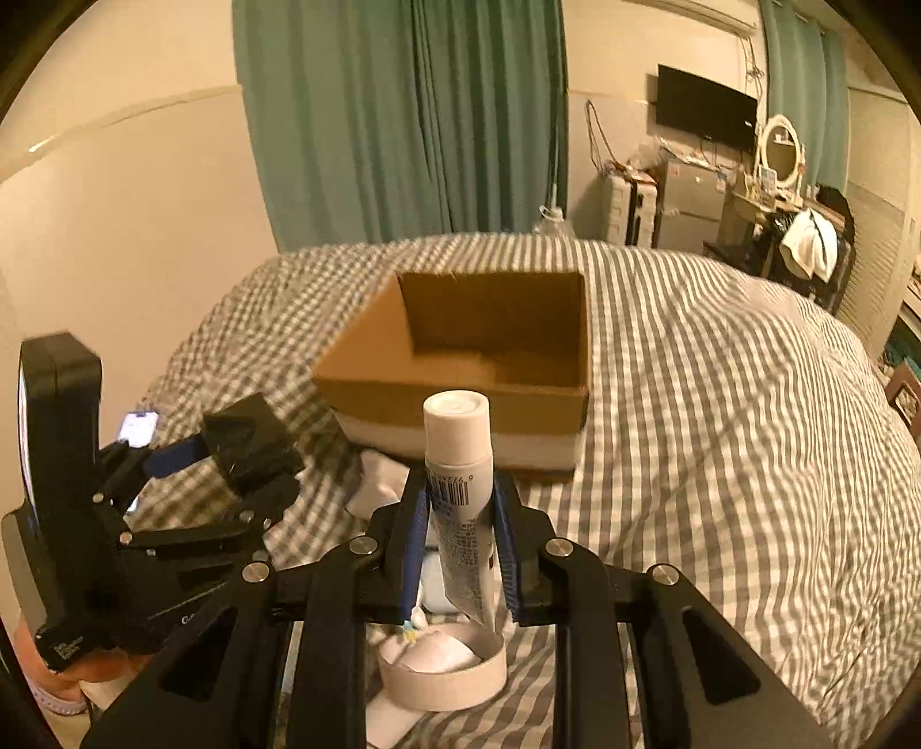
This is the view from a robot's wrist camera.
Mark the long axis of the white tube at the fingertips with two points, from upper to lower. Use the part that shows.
<460, 390> and <470, 631>
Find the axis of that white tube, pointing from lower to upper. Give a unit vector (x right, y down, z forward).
x=-0.04, y=-0.97, z=-0.22
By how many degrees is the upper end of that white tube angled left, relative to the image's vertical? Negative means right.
2
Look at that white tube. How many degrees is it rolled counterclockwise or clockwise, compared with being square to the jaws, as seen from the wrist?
counterclockwise by 2 degrees
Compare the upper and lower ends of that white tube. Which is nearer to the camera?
the upper end
